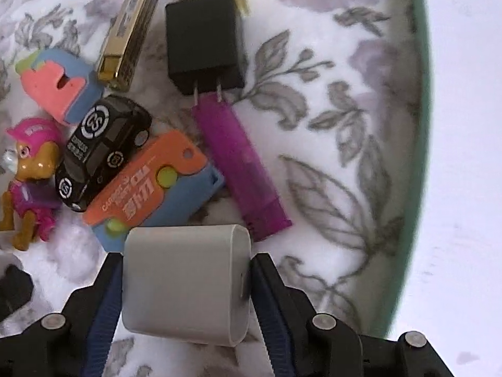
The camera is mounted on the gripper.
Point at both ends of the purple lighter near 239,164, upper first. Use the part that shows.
203,94 and 273,236
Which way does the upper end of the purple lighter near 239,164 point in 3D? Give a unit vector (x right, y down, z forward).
(-0.43, -0.87, 0.24)
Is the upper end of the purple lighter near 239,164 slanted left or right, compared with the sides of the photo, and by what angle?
left by 26 degrees
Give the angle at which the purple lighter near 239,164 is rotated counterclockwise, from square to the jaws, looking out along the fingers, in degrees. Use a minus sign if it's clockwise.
26
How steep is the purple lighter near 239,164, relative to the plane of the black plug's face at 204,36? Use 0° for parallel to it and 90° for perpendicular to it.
5 degrees
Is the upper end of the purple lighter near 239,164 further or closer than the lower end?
further
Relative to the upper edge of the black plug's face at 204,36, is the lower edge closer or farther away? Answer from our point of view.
closer
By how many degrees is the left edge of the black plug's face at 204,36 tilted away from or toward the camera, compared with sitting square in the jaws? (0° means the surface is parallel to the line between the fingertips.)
away from the camera by 18 degrees
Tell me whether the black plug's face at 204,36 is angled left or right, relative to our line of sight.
left
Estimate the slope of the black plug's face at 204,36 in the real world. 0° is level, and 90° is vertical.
5 degrees
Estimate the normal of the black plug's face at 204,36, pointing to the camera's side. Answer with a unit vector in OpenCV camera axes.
(-0.11, -0.11, -0.99)
